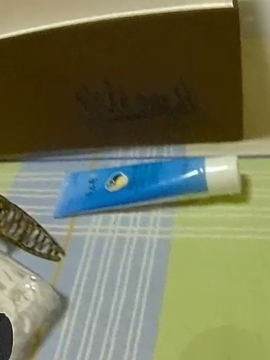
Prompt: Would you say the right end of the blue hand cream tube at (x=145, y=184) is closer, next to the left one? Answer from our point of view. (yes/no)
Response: Yes.

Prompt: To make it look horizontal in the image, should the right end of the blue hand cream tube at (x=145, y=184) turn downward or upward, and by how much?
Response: Turn it down by 8 degrees.

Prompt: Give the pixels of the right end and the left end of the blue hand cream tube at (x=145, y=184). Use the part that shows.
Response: (x=239, y=171) and (x=51, y=198)

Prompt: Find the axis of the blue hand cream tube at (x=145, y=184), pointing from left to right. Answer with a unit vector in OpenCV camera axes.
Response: [0.91, -0.14, -0.39]

